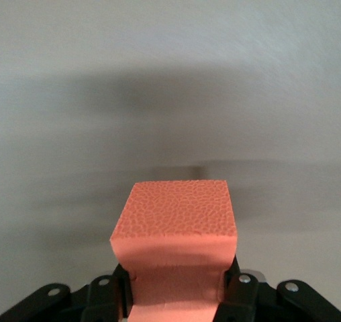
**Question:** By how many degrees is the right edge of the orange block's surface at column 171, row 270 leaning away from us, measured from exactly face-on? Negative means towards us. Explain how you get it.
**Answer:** Normal (right, down, forward): [-0.08, 0.37, -0.93]
Result: -5

